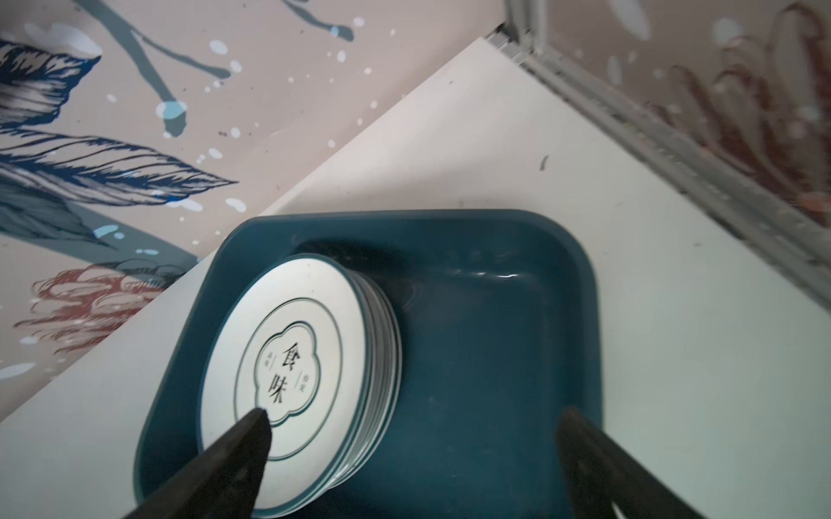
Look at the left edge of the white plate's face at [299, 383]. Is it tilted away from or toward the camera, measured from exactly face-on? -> Away from the camera.
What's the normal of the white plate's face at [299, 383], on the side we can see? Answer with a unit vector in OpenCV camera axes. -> x=-0.45, y=-0.35, z=-0.82
